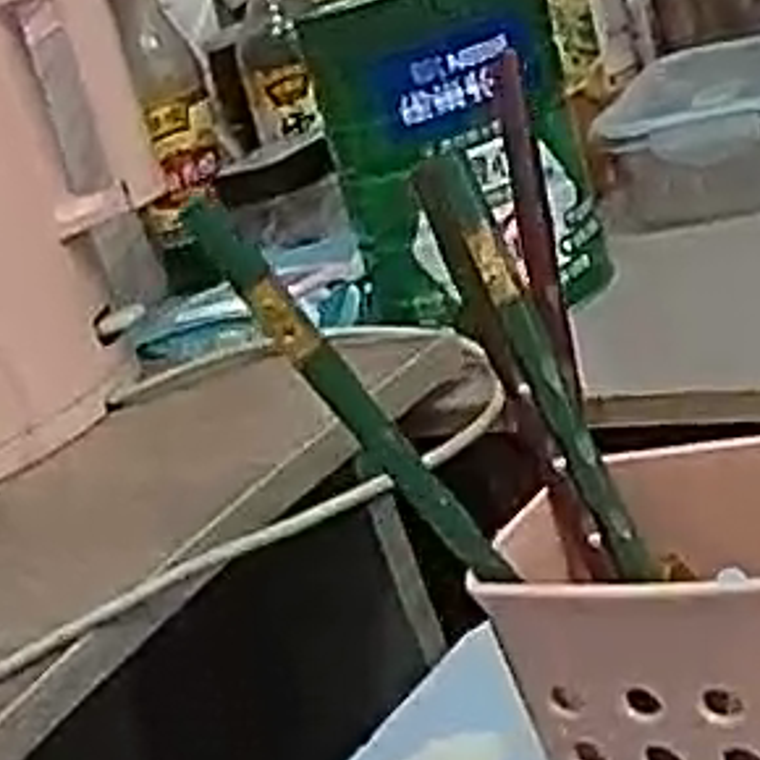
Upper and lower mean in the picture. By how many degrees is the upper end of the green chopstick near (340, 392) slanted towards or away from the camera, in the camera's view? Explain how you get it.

Ends: upper (183, 191); lower (505, 589)
Axis, lower to upper (right, down, forward): [-0.62, -0.74, -0.27]
Result: 15° towards

